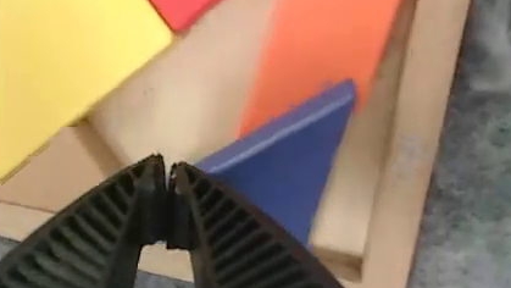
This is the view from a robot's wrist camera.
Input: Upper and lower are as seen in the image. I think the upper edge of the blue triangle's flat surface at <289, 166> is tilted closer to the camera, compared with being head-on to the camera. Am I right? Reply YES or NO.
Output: YES
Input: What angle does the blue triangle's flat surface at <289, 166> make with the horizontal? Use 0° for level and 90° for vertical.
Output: 24°.
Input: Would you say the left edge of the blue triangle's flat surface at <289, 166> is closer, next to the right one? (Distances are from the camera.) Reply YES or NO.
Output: YES
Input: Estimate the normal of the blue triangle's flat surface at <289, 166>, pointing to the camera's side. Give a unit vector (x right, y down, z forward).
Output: [0.23, 0.37, -0.90]
